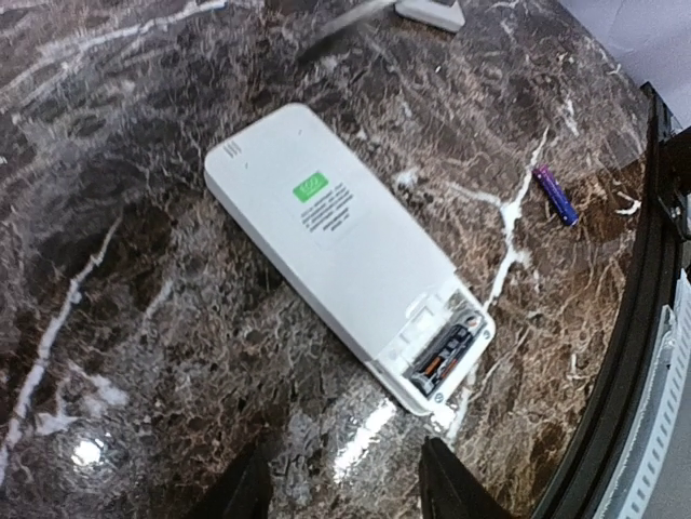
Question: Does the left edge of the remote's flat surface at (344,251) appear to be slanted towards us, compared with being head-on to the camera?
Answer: yes

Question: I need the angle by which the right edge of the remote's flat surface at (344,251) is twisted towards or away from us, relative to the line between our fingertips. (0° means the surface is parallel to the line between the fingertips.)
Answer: 18 degrees away

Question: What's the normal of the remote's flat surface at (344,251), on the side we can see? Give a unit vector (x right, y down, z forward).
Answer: [0.32, -0.26, -0.91]

